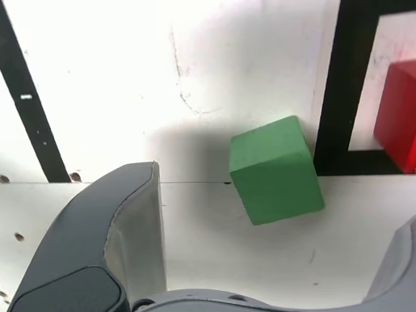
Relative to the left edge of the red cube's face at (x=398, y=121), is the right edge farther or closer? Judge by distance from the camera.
closer
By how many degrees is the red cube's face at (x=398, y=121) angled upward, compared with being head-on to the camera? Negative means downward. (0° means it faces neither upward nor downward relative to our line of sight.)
-5
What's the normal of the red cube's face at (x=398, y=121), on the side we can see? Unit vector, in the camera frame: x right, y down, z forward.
(-0.99, 0.07, 0.09)
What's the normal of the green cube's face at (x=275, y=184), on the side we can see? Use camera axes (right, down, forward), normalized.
(-0.07, 0.48, -0.87)
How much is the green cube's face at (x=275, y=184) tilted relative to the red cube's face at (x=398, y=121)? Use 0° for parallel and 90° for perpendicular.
89°
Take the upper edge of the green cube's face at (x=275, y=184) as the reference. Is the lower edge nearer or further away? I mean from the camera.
further away
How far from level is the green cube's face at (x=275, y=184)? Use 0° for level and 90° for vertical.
2°
